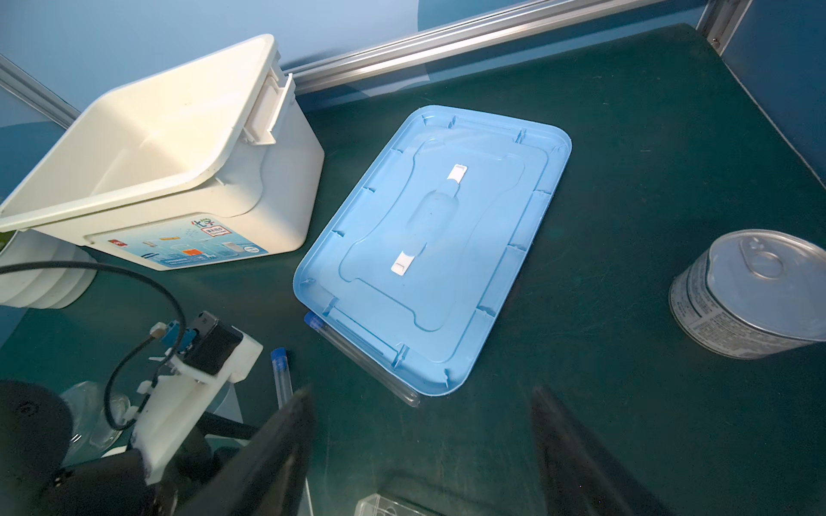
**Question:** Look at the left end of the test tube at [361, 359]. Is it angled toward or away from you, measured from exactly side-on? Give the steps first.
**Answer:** Ends: left [306, 315]; right [418, 404]
Axis, right to left (right, down, forward): [-0.81, -0.39, 0.45]
Result: Away

